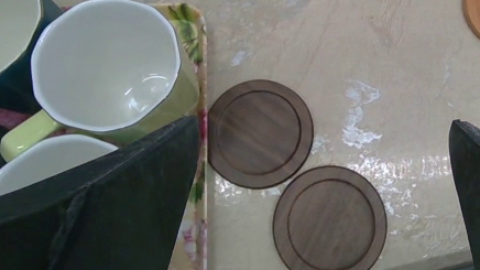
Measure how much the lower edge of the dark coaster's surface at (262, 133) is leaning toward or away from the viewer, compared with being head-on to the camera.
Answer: 9° toward
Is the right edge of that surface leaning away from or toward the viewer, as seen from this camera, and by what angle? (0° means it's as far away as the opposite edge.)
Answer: 5° toward
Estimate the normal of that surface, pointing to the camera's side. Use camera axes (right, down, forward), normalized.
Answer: (-0.14, -0.16, -0.98)
